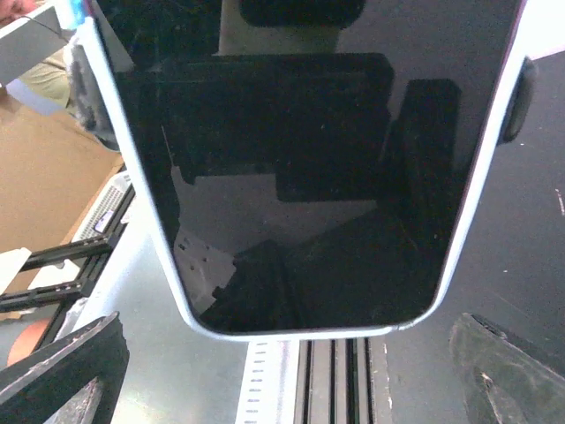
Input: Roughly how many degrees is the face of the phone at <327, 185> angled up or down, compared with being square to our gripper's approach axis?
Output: 7 degrees down
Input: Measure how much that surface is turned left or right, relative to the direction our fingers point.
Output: 2 degrees right
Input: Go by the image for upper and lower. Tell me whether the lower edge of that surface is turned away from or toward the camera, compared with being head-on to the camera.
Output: away from the camera
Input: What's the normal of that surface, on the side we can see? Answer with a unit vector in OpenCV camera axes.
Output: [0.02, 0.55, -0.84]
